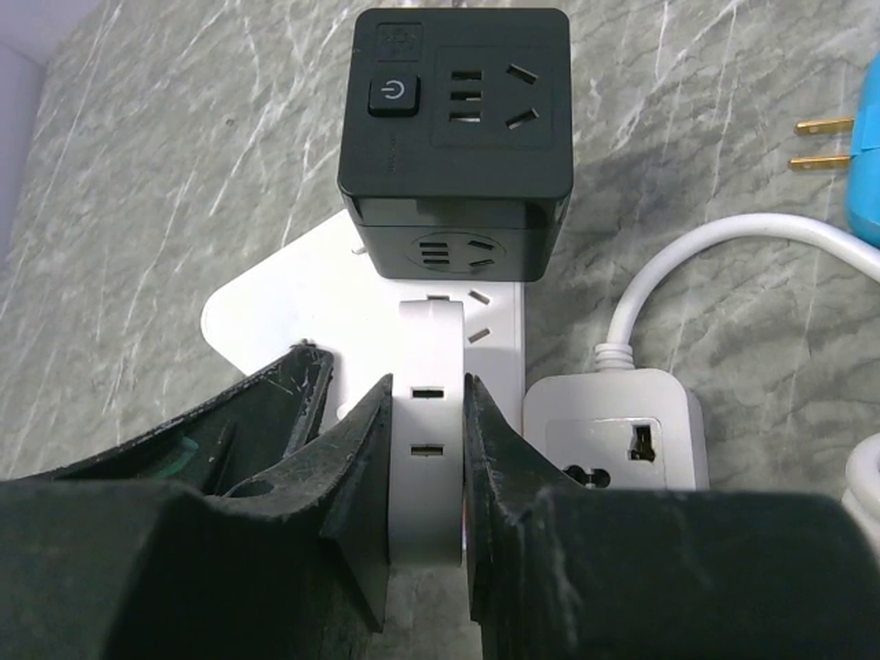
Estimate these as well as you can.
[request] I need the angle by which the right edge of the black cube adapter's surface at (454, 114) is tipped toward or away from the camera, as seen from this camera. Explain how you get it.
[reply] Normal (right, down, forward): [-0.13, -0.23, -0.97]
Result: 7° toward the camera
